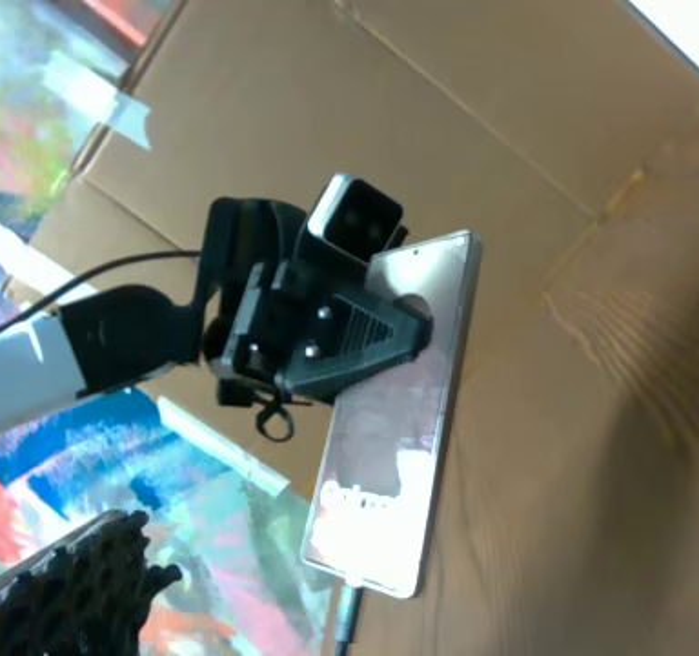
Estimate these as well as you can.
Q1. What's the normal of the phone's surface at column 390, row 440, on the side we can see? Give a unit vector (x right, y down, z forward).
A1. [-0.75, -0.32, -0.57]

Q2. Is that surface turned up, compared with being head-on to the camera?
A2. yes

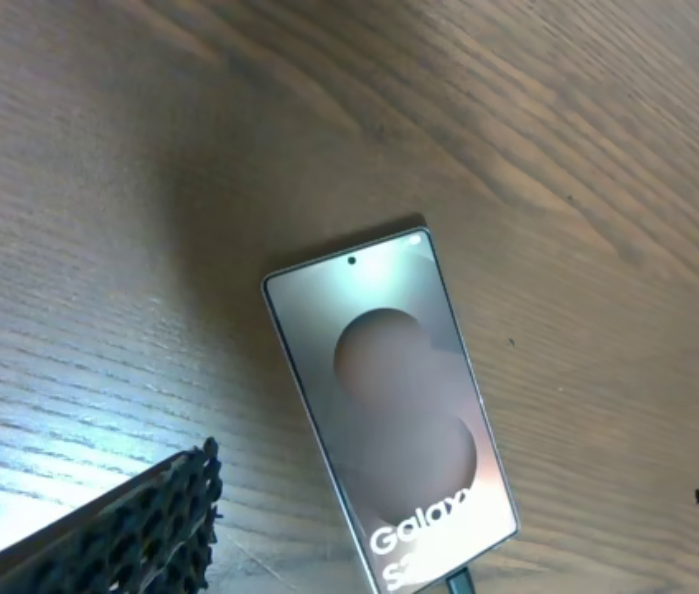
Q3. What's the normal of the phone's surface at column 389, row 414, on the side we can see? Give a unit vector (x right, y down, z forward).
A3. [0.23, 0.03, -0.97]

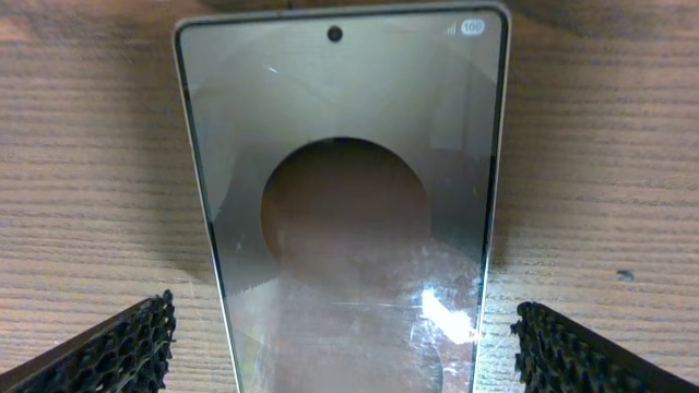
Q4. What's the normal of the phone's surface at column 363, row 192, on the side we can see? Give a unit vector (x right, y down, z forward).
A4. [-0.05, 0.32, -0.95]

